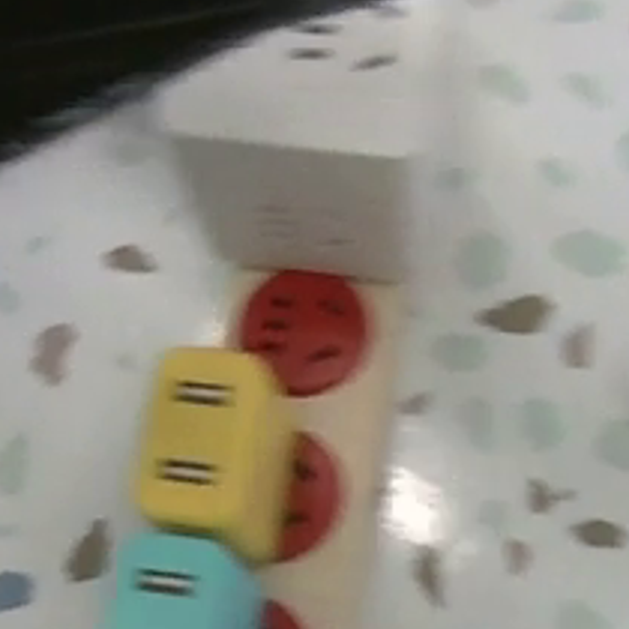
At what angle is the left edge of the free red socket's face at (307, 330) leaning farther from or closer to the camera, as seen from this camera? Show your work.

Normal (right, down, forward): (-0.11, -0.42, -0.90)
Result: Farther from the camera by 7°.

